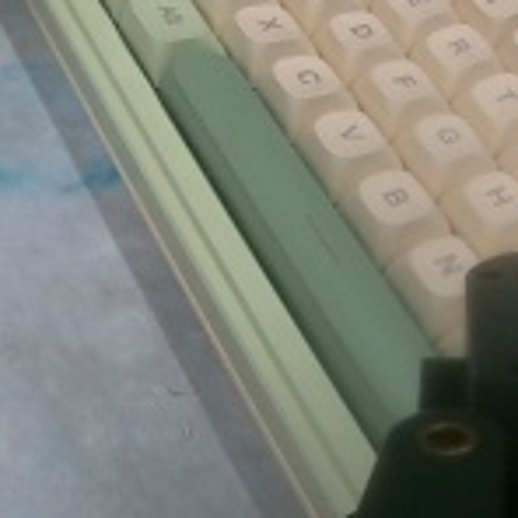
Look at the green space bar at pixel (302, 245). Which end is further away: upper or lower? Upper.
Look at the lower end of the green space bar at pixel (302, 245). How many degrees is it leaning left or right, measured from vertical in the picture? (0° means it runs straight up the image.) 33° right.
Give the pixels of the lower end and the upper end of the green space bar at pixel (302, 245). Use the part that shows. (414, 418) and (182, 56)
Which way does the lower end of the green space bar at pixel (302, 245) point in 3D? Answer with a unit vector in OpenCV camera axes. (0.42, 0.72, -0.55)
